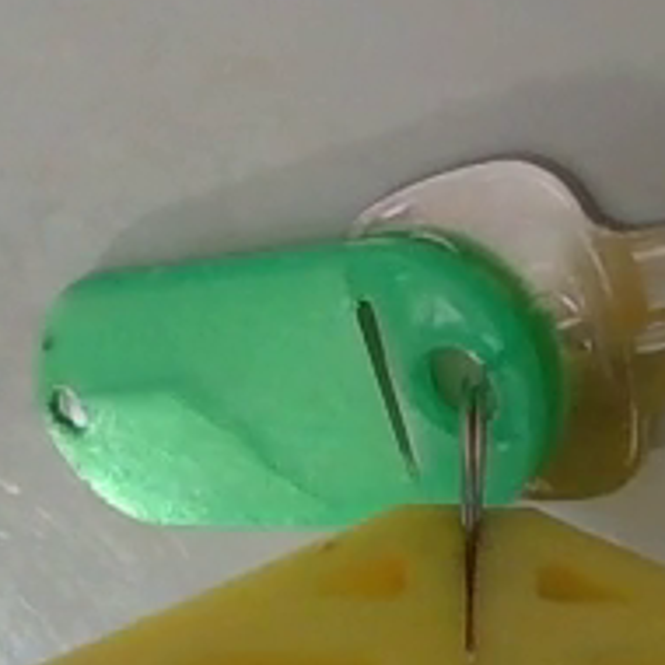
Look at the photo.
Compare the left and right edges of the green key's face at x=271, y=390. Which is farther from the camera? left
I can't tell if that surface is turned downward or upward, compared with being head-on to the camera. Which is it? down
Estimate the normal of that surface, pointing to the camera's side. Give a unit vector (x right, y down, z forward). [-0.54, 0.38, -0.75]
